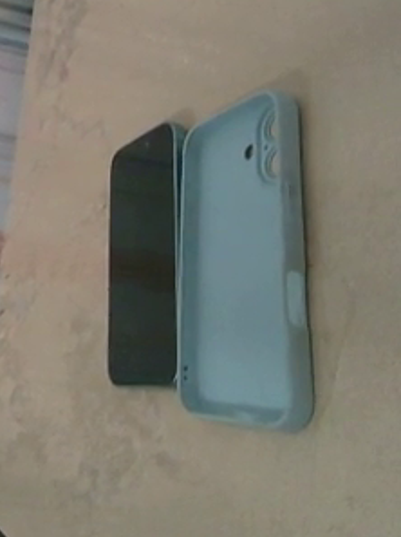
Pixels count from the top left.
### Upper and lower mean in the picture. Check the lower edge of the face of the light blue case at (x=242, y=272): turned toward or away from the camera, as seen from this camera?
toward

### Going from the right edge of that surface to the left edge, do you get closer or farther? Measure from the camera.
farther

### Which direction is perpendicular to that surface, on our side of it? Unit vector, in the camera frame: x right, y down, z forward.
[-0.82, -0.16, -0.55]

